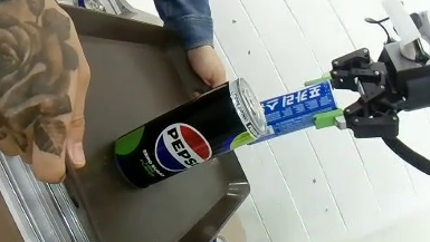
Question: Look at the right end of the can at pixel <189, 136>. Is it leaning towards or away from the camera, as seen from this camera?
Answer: Towards the camera

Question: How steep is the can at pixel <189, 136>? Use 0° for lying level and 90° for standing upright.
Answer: 89°

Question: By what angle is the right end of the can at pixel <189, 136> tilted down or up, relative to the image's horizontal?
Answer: Up by 27°

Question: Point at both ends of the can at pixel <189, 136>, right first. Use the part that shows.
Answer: <258, 100> and <120, 172>

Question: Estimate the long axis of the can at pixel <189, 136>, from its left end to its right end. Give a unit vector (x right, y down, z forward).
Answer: (0.84, -0.44, -0.31)

